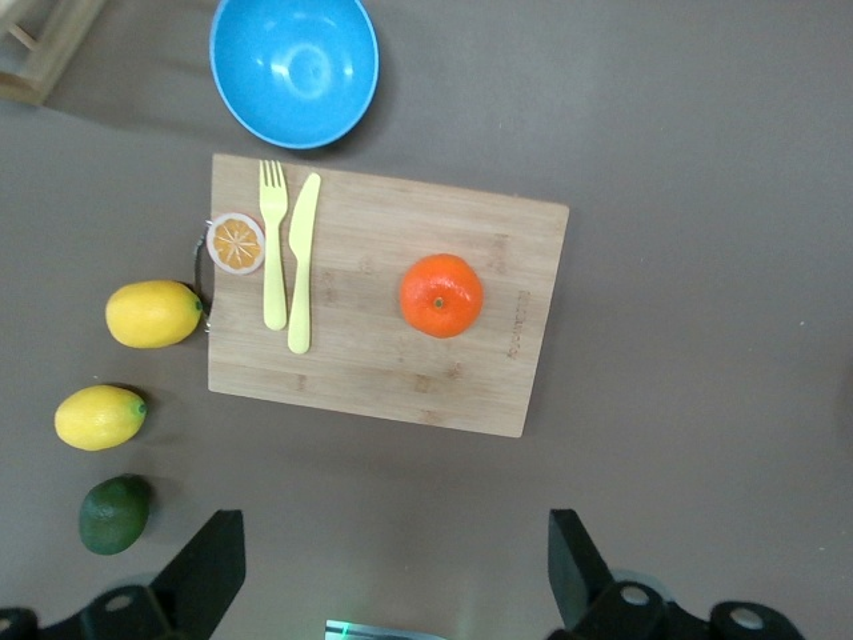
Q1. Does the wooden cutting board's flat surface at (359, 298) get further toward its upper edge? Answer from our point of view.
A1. No.

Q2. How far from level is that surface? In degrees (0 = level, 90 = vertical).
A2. 0°.

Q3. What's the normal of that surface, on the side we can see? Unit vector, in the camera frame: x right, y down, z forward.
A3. x=-0.04, y=0.27, z=-0.96

